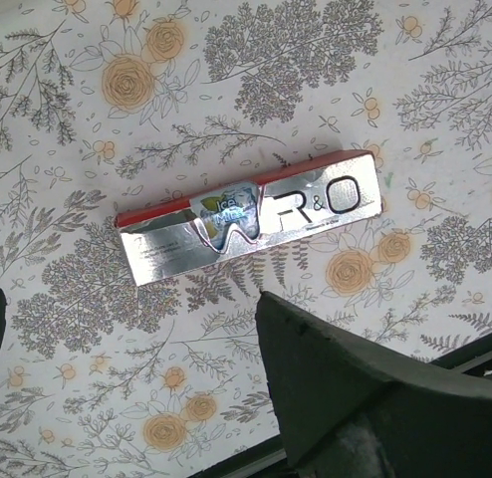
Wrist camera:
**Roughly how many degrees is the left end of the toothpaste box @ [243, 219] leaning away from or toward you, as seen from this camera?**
12° toward.

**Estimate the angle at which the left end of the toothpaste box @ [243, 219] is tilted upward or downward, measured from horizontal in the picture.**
18° down.

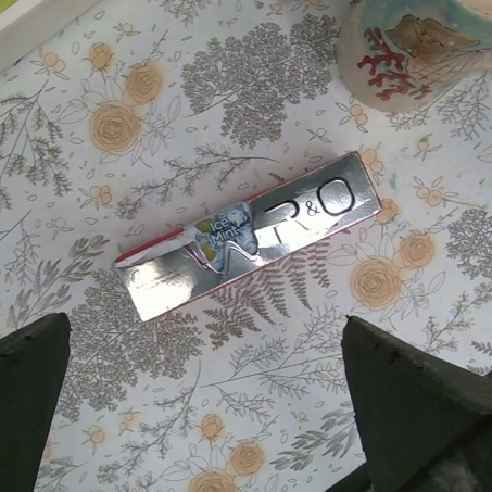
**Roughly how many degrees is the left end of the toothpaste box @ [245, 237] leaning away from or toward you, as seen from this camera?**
4° toward.

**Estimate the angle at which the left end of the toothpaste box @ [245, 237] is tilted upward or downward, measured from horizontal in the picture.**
26° down.

